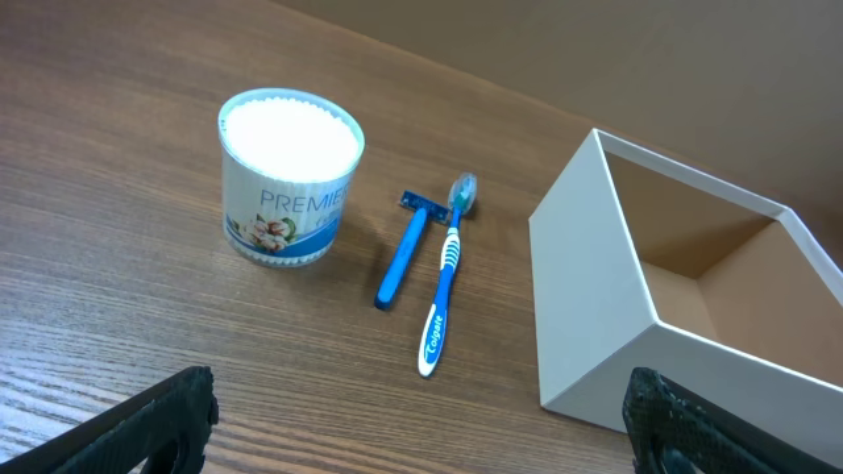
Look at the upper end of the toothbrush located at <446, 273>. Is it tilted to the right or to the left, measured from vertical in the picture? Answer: Right
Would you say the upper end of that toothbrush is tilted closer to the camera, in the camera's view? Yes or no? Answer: No
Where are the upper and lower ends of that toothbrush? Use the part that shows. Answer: <465, 173> and <426, 377>
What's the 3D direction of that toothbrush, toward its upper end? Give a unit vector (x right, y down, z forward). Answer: (0.18, -0.68, 0.71)
